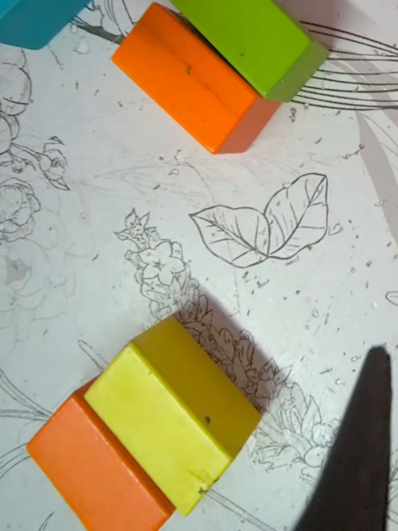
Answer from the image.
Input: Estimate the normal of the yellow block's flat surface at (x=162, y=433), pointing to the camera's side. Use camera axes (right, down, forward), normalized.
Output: (-0.48, 0.22, -0.85)
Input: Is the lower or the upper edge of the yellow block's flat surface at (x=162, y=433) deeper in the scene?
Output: lower
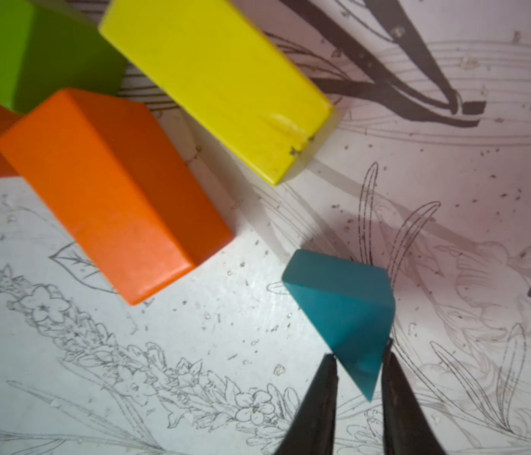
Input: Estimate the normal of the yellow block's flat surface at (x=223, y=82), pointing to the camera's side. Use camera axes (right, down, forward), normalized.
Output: (-0.33, 0.24, -0.91)
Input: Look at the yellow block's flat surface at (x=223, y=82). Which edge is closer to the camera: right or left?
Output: right
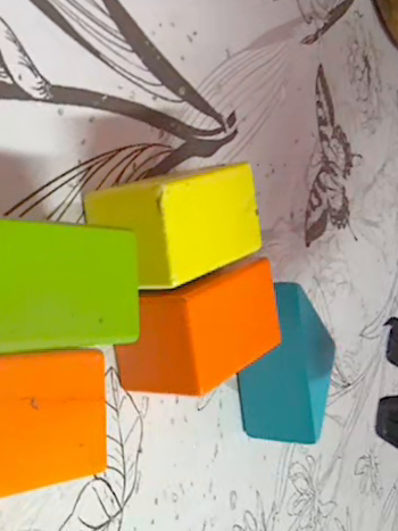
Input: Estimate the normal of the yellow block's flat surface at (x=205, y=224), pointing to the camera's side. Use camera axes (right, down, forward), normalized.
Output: (0.86, -0.03, -0.50)
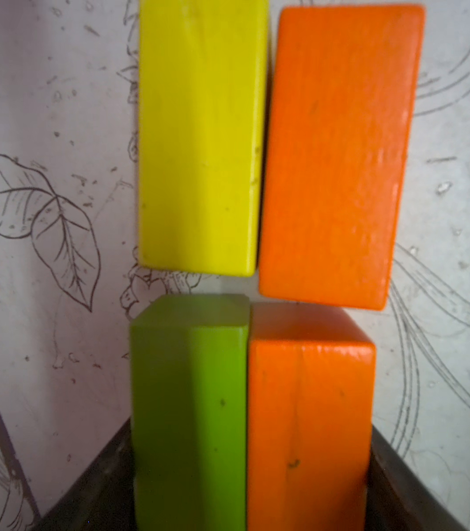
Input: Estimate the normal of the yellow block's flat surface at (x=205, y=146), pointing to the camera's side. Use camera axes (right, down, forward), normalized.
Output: (-0.18, 0.14, -0.97)
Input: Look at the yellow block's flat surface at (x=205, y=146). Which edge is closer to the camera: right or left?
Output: right
